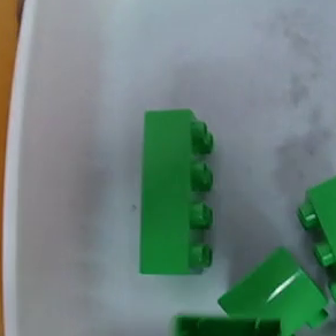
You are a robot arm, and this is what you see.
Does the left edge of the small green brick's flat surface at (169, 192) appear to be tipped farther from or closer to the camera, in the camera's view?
Farther.
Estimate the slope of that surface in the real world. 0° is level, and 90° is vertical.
1°.
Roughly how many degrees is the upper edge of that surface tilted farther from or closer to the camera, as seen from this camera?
Farther by 9°.
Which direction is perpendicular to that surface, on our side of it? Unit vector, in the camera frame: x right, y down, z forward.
[-0.22, -0.20, -0.95]
